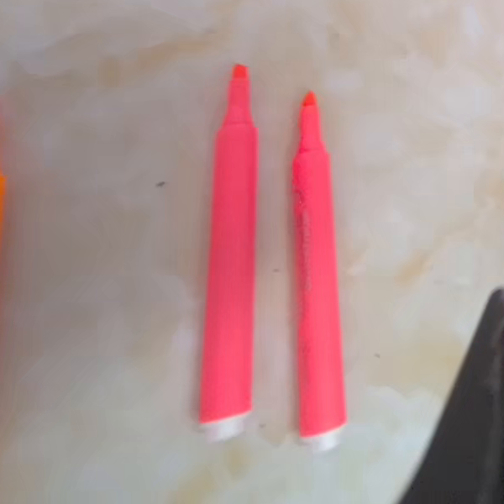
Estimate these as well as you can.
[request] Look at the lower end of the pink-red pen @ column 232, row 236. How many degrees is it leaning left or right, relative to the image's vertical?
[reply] 2° left
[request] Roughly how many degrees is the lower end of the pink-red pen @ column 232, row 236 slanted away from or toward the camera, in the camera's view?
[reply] 8° toward
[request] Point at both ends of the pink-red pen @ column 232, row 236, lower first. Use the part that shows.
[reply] column 223, row 439 and column 239, row 65
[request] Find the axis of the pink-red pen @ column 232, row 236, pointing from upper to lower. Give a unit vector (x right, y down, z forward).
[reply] x=0.06, y=0.99, z=-0.11
